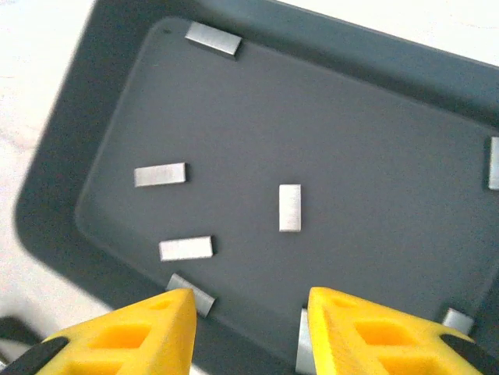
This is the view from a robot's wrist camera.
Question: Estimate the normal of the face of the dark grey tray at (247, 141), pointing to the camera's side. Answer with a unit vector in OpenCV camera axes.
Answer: [-0.24, -0.04, -0.97]

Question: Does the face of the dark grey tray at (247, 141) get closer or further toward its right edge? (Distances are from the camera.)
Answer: Closer.

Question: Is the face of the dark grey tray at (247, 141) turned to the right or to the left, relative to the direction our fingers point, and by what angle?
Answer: 16° left.

